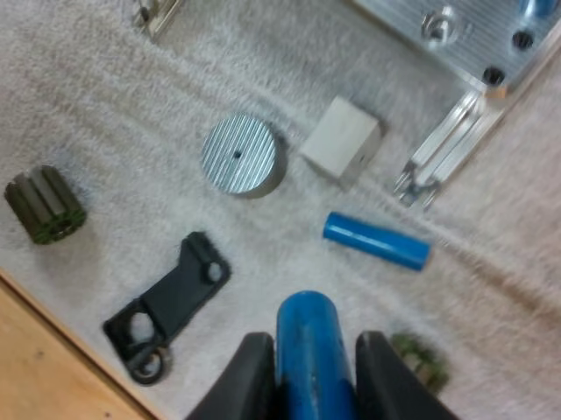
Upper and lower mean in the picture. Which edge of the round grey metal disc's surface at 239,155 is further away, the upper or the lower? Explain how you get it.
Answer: Normal (right, down, forward): x=-0.25, y=-0.13, z=-0.96
Result: Upper
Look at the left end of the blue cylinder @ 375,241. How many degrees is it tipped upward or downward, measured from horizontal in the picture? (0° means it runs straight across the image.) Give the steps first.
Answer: Ends: left 325,223; right 427,260
Result: 20° up
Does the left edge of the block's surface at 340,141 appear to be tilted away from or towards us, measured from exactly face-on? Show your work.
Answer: Normal (right, down, forward): x=-0.25, y=-0.15, z=-0.96
Result: Away
